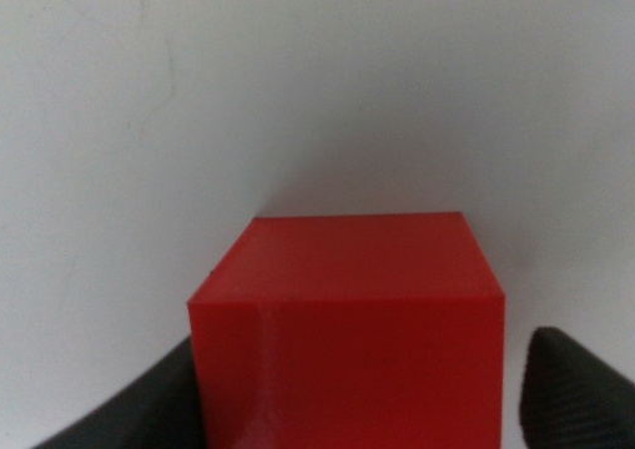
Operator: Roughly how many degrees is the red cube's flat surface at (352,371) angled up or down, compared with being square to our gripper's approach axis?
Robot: 3° up.
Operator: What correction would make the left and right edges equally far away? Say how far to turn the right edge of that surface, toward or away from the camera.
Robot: Turn it 2° away from the camera.
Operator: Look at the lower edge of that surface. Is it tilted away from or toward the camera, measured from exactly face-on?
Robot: Away from the camera.
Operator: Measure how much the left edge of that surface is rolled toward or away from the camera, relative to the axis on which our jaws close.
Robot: 2° away from the camera.
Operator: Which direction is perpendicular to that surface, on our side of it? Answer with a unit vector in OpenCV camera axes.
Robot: x=-0.08, y=0.30, z=-0.95
